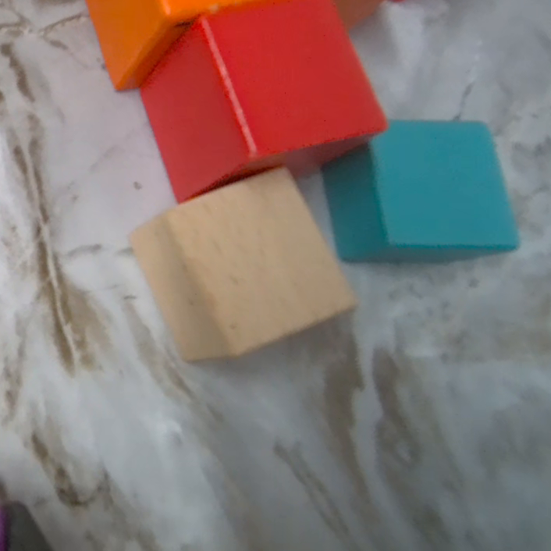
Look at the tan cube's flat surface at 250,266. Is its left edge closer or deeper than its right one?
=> Closer.
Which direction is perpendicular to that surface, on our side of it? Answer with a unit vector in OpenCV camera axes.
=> x=0.56, y=-0.19, z=-0.81
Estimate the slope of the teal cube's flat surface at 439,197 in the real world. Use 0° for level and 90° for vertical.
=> 1 degree.
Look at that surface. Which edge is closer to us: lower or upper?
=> Lower.
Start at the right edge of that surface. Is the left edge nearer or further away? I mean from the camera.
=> Nearer.
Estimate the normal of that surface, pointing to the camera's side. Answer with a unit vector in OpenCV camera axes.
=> x=0.57, y=-0.19, z=-0.80
